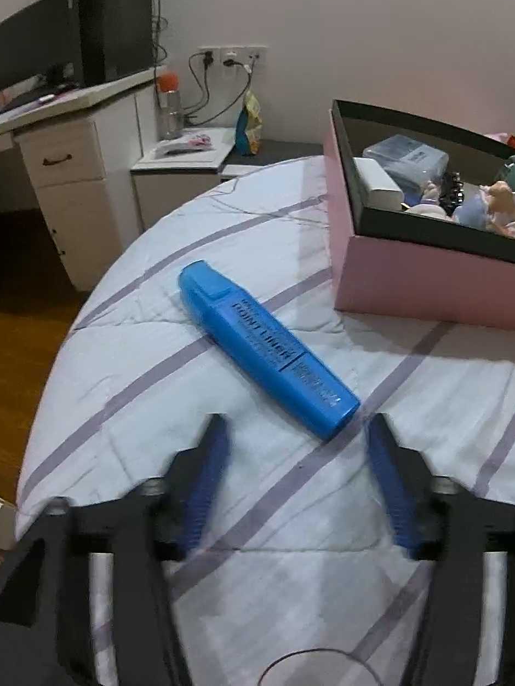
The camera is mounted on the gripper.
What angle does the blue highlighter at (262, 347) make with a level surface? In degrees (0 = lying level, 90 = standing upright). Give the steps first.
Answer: Ends: left (182, 270); right (345, 424)
Axis, right to left (right, down, forward): x=-0.67, y=-0.63, z=0.40
Up: x=0.01, y=-0.61, z=-0.79
Result: 4°
